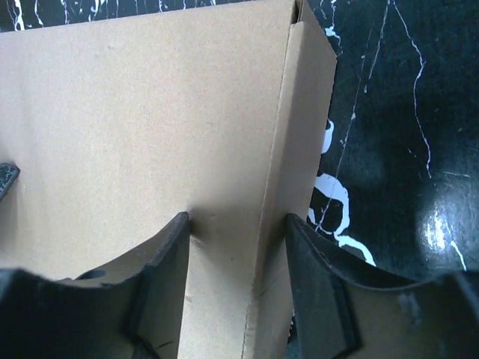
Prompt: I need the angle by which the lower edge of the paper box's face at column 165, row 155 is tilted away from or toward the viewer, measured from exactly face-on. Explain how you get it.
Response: Normal (right, down, forward): (-0.50, 0.08, -0.86)
Result: 1° away

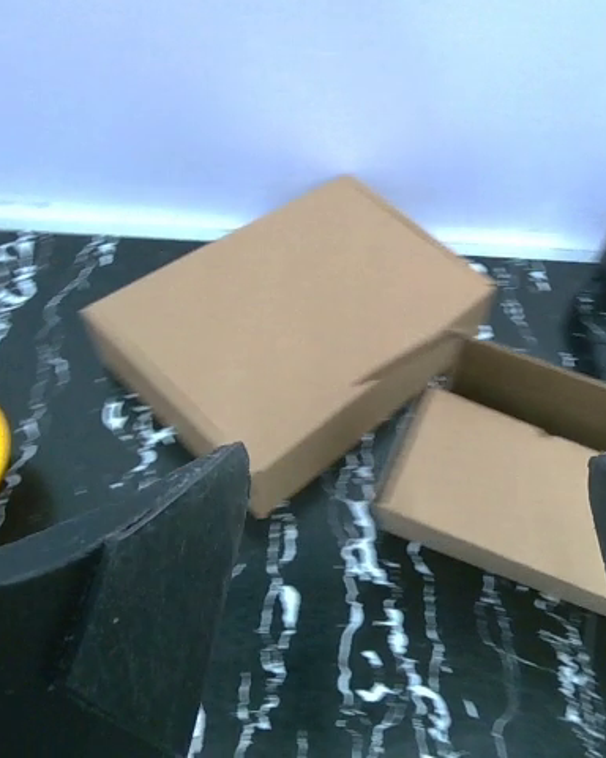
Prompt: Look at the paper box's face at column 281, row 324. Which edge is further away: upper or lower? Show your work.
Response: Normal (right, down, forward): (0.02, -0.57, -0.82)
Result: Upper

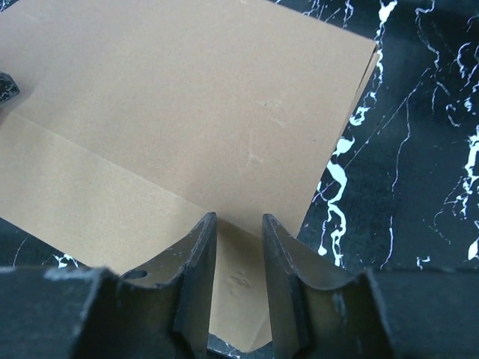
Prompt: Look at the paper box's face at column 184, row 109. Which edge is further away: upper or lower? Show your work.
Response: Normal (right, down, forward): (0.04, -0.37, -0.93)
Result: Upper

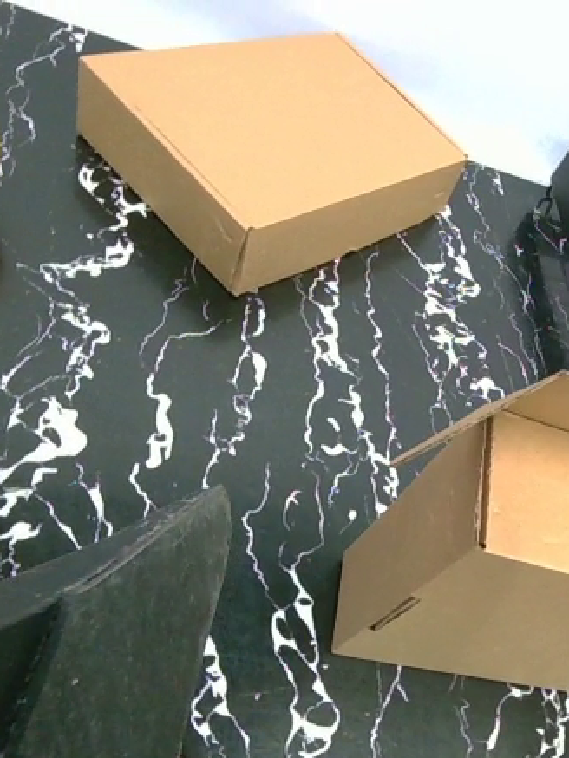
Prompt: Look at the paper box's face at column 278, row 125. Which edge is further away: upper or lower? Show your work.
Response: Normal (right, down, forward): (0.25, -0.58, -0.77)
Result: Upper

